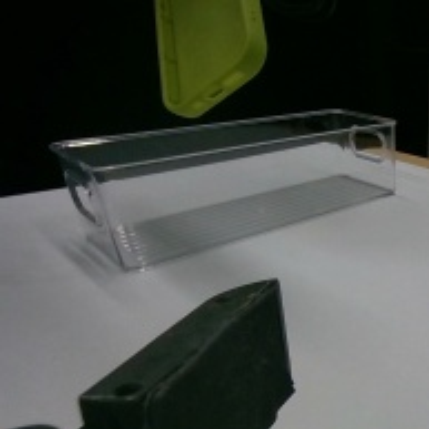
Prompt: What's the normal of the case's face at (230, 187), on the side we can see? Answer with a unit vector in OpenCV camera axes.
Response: x=0.44, y=0.31, z=-0.84

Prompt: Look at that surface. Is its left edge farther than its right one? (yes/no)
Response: No.

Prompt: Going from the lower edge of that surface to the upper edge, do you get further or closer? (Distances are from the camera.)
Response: Closer.

